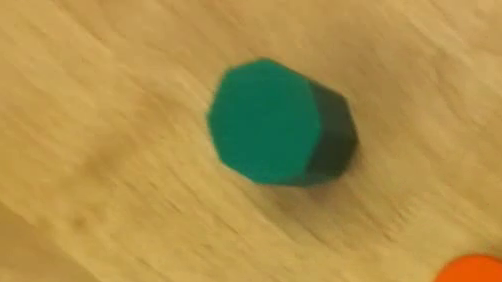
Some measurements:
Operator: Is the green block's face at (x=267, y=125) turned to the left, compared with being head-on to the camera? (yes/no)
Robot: Yes.
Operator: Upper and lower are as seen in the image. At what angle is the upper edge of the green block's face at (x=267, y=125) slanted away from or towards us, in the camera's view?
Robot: 5° away from us.
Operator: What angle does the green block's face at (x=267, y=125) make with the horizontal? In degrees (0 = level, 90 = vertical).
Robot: 1°.
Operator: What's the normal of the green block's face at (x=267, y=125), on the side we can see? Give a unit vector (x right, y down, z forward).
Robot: (-0.42, -0.06, -0.90)
